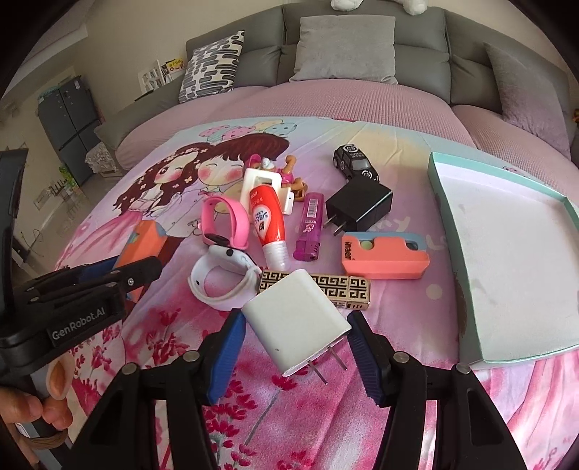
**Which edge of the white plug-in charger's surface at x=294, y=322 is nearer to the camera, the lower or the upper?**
The lower edge.

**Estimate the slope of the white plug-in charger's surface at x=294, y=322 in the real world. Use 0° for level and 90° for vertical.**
5°.

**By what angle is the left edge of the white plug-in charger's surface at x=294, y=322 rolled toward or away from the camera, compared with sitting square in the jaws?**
9° away from the camera.

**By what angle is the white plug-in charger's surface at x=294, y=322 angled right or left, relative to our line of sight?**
9° left.

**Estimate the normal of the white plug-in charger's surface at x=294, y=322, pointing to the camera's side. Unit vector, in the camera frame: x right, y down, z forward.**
[-0.17, -0.58, -0.79]

